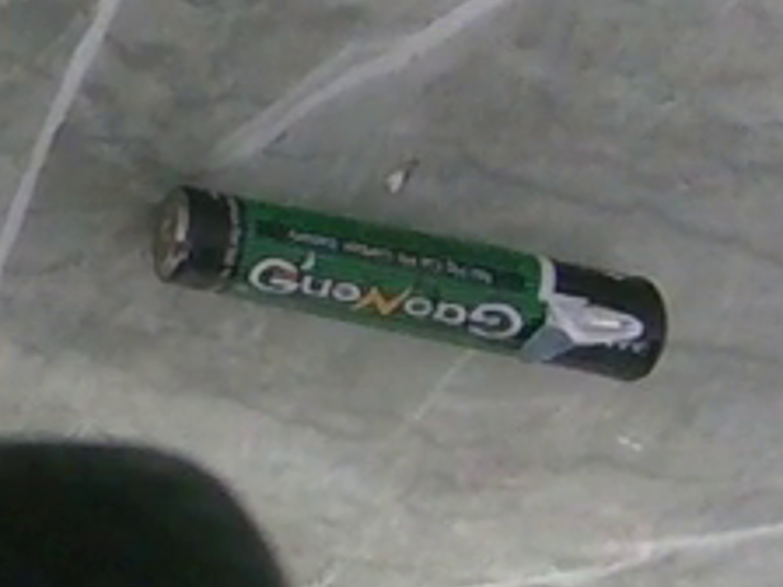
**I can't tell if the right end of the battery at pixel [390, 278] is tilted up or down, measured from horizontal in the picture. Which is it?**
Down.

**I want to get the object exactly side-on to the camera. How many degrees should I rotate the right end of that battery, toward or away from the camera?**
Turn it 23 deg toward the camera.

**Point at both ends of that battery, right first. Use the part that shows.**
[665, 340] and [156, 226]

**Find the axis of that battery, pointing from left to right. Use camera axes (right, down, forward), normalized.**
[0.90, 0.19, 0.39]

